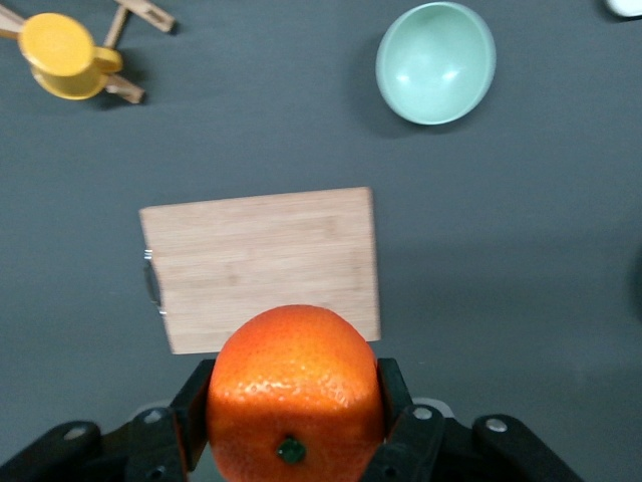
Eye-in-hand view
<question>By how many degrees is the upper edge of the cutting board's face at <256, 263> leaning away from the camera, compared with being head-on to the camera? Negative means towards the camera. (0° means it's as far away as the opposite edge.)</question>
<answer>-19</answer>
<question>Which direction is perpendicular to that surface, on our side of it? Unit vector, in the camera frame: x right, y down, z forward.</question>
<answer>x=-0.04, y=0.27, z=-0.96</answer>
